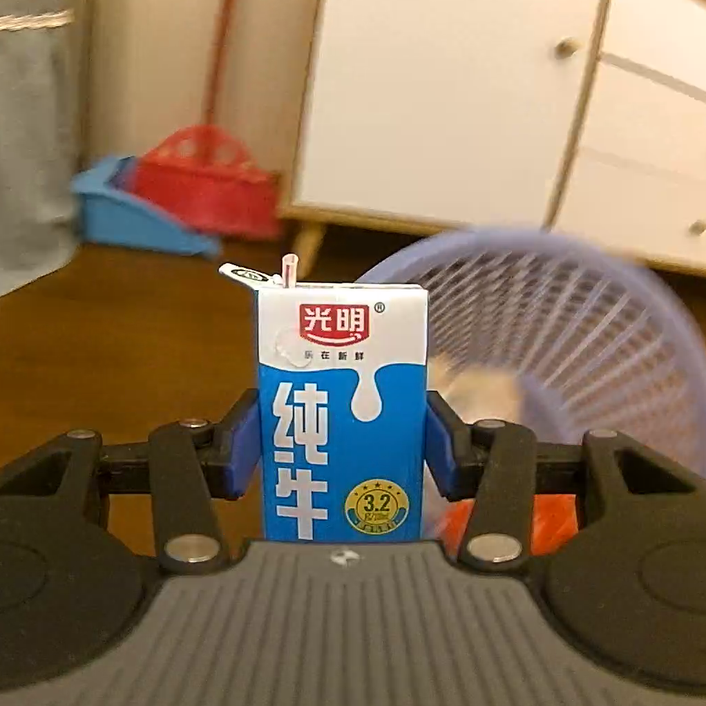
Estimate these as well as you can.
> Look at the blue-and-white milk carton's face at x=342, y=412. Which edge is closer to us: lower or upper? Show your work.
Normal (right, down, forward): [-0.01, 0.11, -0.99]
Result: upper
